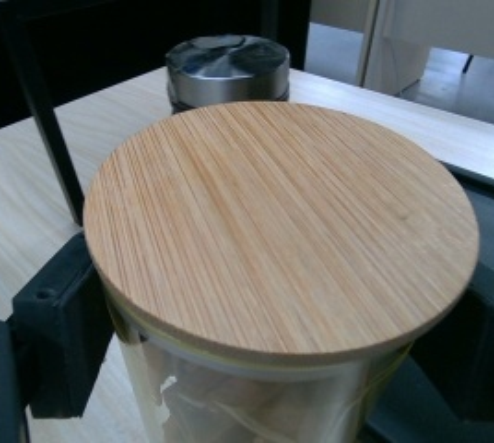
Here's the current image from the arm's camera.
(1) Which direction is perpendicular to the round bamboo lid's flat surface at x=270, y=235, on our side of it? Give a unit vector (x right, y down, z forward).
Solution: [0.04, -0.73, -0.68]
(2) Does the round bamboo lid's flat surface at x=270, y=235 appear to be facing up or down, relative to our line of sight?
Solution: Up
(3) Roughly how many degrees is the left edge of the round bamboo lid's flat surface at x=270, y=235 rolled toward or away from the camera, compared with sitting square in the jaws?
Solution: 1° away from the camera
